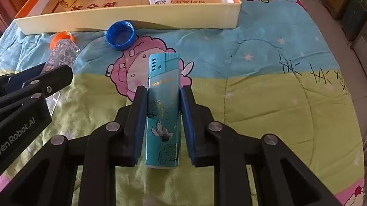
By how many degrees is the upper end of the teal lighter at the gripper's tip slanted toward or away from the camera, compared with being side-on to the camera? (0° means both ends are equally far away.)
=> Away by 8°.
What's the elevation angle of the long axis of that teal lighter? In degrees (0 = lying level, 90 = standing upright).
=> 13°.
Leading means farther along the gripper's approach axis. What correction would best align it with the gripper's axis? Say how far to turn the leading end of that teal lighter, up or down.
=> Turn it down by 47°.
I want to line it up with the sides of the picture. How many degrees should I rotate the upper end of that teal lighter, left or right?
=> 0°.
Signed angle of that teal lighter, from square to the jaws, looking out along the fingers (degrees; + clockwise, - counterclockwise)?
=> 0
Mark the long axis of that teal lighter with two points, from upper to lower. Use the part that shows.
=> (163, 52) and (163, 168)
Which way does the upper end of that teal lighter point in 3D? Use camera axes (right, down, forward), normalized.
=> x=-0.03, y=-0.99, z=0.17
